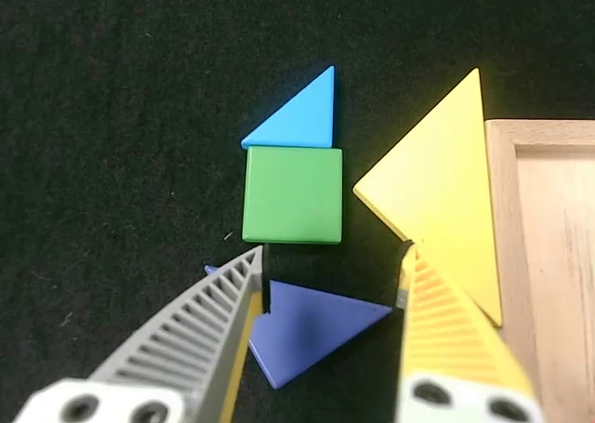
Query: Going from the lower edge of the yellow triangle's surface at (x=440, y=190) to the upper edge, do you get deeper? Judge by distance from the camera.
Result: Yes
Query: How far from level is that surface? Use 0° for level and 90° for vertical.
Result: 2°
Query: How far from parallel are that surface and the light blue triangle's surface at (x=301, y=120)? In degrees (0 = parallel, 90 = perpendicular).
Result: 7°
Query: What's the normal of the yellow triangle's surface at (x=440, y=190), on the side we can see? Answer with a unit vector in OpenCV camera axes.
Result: [-0.03, -0.18, -0.98]
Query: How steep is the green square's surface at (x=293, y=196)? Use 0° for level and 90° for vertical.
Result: 2°
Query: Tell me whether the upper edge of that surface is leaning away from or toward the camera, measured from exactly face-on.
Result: Away
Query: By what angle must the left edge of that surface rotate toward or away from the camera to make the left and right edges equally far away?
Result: 0°
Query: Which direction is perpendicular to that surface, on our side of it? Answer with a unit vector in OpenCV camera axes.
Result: [0.00, -0.18, -0.98]
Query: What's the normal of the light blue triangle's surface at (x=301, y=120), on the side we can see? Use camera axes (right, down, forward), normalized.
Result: [-0.05, -0.29, -0.96]
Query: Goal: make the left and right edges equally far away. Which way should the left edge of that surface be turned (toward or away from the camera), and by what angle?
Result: Turn it toward the camera by 3°
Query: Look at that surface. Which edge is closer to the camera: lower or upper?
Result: Lower
